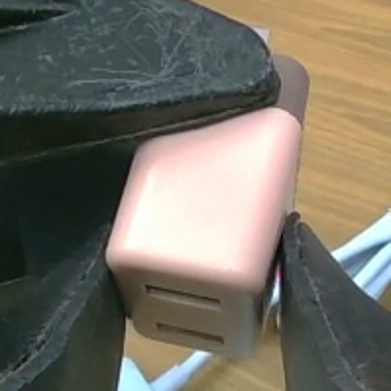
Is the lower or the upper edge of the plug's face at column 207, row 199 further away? The upper edge.
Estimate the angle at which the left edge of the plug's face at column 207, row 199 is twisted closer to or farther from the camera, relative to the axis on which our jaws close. Farther from the camera by 1 degree.
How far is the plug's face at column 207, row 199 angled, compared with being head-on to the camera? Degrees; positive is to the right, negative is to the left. -4
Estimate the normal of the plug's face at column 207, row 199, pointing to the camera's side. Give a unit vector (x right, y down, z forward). (-0.08, -0.37, -0.93)
